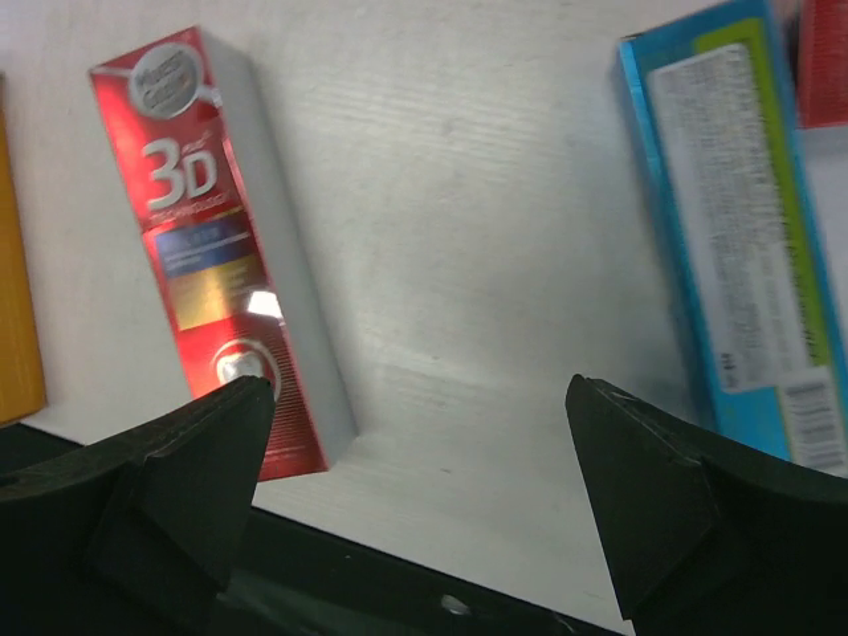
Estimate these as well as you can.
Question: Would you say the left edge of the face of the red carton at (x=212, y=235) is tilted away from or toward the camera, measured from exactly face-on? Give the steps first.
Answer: Normal (right, down, forward): (-0.17, 0.15, -0.97)
Result: away from the camera

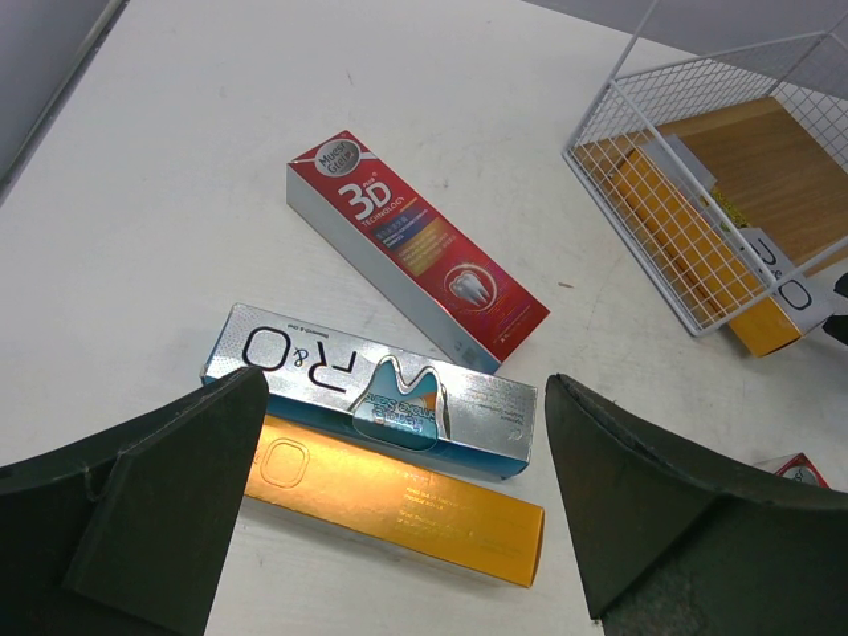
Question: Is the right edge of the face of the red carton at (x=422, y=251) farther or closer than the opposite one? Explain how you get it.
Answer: Normal (right, down, forward): (0.21, -0.44, -0.88)
Result: farther

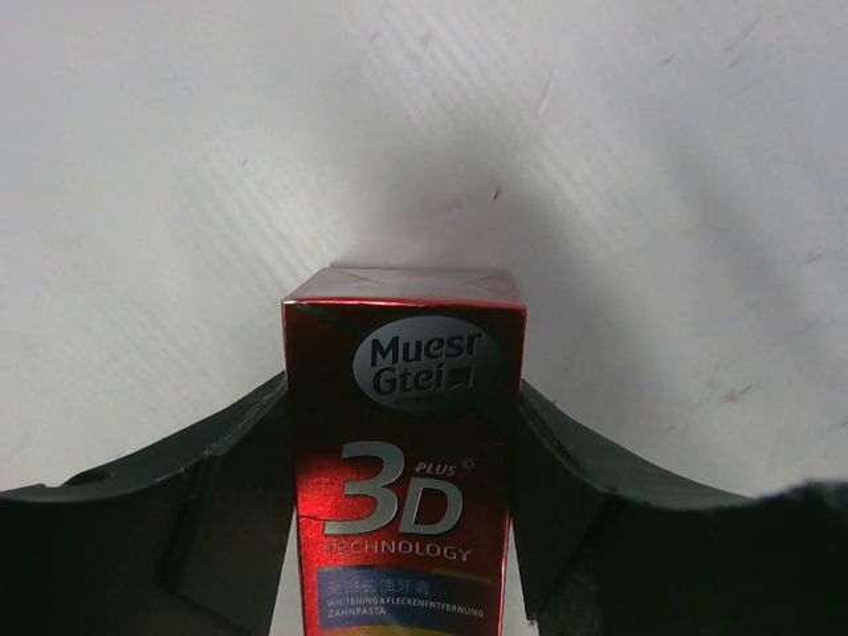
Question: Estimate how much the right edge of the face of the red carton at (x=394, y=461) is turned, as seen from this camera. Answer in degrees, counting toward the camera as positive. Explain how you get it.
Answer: Normal (right, down, forward): (-0.04, 0.23, -0.97)
Result: 6

